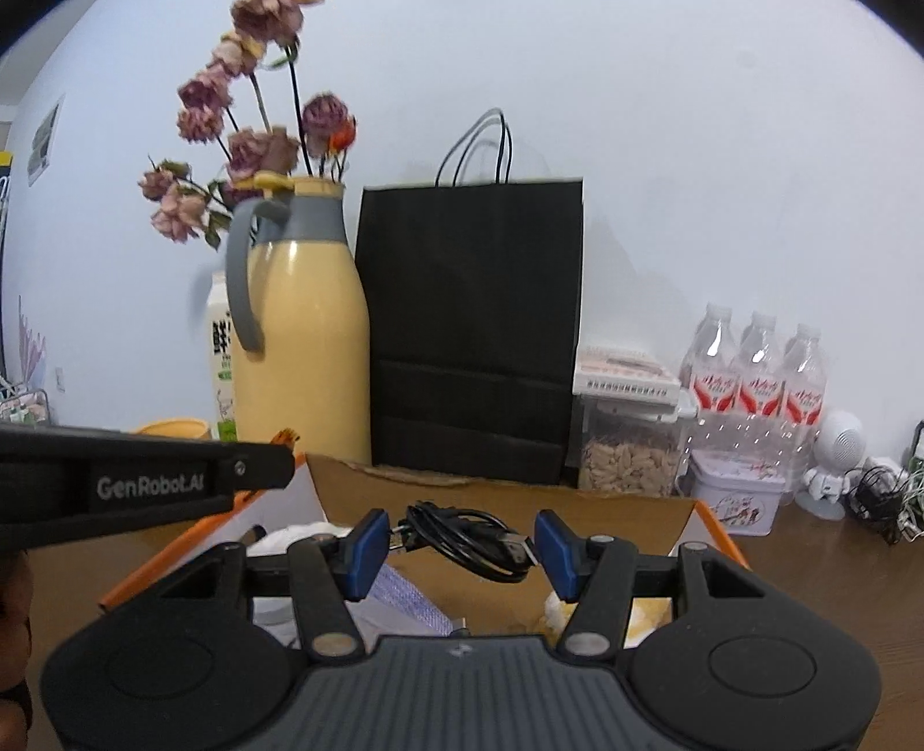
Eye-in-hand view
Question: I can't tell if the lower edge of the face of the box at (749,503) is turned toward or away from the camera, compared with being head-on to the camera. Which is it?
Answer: away from the camera

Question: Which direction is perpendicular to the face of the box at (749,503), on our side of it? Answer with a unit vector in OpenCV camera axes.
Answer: x=-0.21, y=0.14, z=-0.97

